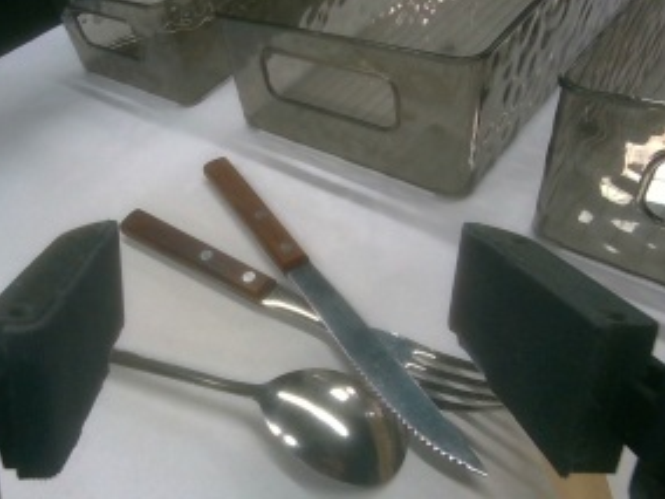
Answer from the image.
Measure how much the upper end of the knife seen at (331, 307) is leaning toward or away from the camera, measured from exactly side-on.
Away from the camera by 35°.
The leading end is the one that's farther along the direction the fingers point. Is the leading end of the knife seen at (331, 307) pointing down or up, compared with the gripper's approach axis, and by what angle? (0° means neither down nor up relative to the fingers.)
Up by 21°.
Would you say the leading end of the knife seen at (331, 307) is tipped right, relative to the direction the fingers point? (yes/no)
No.
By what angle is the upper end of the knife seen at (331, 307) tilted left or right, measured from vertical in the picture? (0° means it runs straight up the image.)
Left by 39°.
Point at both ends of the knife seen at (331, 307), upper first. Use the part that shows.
(211, 161) and (475, 482)
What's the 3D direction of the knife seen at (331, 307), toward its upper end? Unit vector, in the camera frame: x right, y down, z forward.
(-0.56, -0.61, 0.57)
